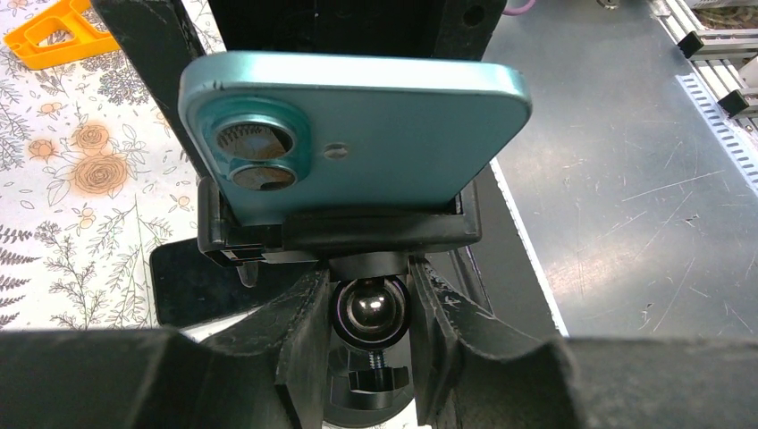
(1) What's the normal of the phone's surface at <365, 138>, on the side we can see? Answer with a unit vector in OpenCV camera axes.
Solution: (0.09, 0.90, -0.42)
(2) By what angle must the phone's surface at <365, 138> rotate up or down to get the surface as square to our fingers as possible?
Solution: turn it 16 degrees up
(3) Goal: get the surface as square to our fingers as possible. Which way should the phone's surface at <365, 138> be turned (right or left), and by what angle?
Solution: turn it 6 degrees left
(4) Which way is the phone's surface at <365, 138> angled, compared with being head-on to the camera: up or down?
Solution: down
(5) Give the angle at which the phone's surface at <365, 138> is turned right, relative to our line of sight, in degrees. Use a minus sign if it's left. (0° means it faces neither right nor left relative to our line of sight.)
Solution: 7
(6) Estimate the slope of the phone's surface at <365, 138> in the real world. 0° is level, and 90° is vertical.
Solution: 89 degrees
